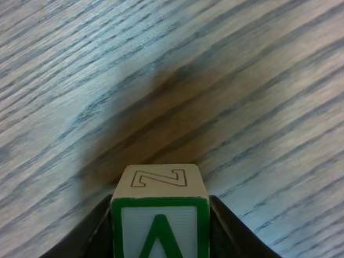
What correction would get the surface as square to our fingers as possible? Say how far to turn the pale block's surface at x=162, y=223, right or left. Turn it 1° right.
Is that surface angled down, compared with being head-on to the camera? Yes.
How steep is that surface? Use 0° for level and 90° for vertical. 4°.
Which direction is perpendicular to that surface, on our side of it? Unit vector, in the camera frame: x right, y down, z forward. x=0.02, y=0.11, z=-0.99
